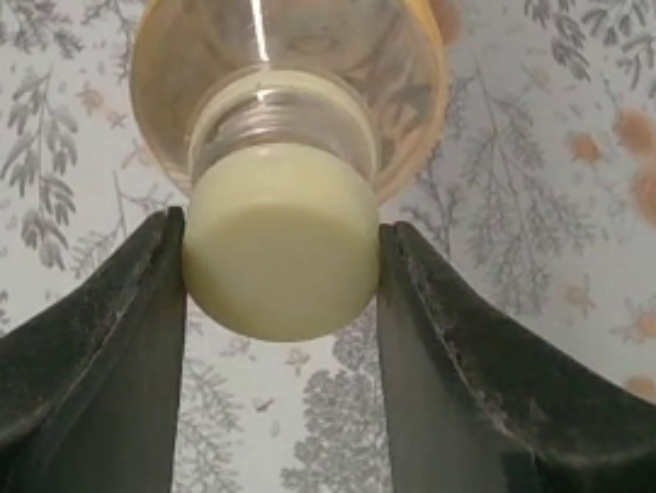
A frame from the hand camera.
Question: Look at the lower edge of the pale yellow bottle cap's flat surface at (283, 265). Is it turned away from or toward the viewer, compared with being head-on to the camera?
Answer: Away from the viewer.

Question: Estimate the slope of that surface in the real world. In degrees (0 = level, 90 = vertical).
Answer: 55°.

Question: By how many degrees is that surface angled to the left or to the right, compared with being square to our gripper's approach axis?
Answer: To the right by 3°.

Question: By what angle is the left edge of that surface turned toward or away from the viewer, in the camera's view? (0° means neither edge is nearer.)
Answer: Toward the viewer by 2°.

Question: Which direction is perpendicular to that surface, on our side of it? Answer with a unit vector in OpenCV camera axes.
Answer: [0.07, 0.54, -0.84]

